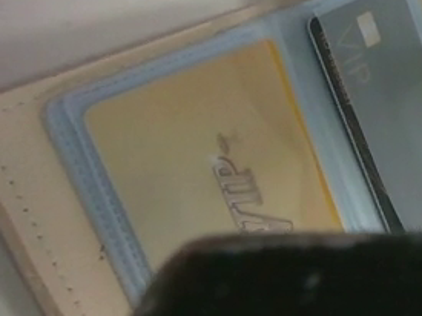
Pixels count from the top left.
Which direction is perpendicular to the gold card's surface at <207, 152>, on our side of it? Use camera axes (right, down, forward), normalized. (0.64, -0.11, -0.76)
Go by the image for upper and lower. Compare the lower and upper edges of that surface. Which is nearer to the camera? lower
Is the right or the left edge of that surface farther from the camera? right
